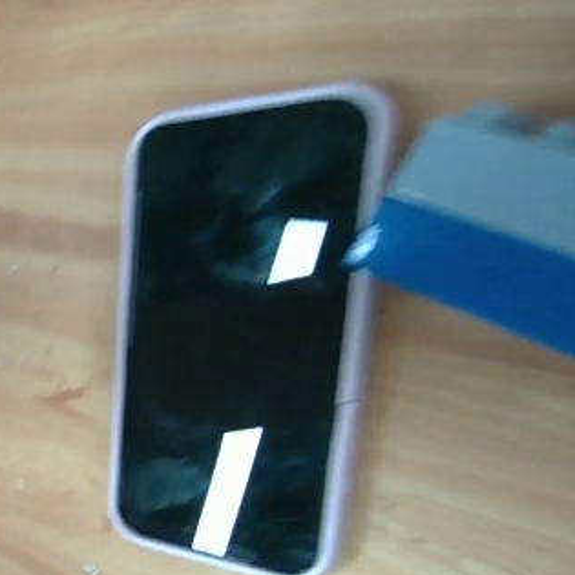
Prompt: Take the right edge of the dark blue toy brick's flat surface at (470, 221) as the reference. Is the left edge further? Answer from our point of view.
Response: Yes

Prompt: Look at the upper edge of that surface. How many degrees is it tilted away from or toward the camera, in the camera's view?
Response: 3 degrees away from the camera

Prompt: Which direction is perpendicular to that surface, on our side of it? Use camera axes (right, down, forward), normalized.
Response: [-0.36, 0.01, -0.93]

